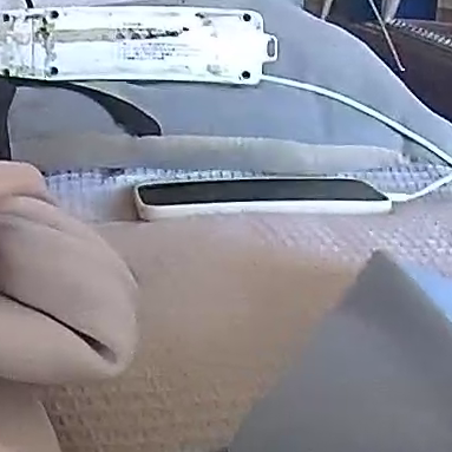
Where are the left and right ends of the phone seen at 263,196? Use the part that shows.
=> 134,202 and 392,196
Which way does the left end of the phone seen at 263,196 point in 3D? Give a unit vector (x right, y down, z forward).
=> [-0.99, 0.06, -0.16]
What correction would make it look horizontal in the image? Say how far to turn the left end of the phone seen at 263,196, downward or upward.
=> turn it upward by 1°
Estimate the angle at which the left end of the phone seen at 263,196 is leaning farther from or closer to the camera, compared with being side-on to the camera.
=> closer to the camera by 12°
